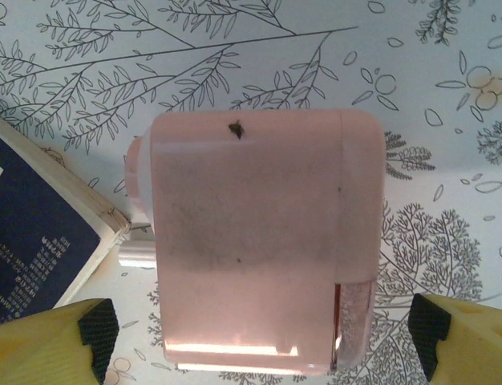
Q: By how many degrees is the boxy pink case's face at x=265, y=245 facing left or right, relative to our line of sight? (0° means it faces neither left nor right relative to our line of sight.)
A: 3° left
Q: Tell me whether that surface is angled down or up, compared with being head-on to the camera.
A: Down
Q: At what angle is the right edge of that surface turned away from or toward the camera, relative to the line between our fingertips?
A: 4° toward
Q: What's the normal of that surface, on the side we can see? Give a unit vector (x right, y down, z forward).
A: [-0.09, 0.17, -0.98]
